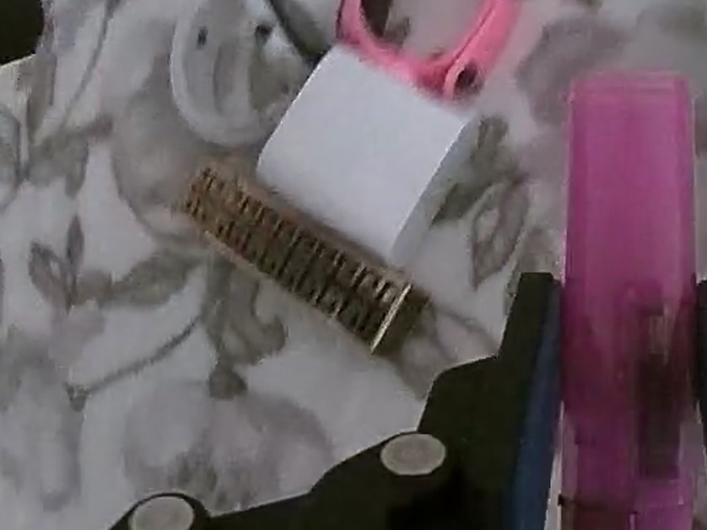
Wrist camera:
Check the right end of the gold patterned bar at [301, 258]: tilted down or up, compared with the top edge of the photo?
down

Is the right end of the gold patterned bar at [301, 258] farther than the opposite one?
no

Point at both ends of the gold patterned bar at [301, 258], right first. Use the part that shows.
[415, 330] and [190, 182]

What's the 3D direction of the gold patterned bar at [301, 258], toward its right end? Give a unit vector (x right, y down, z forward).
[0.75, 0.45, -0.49]

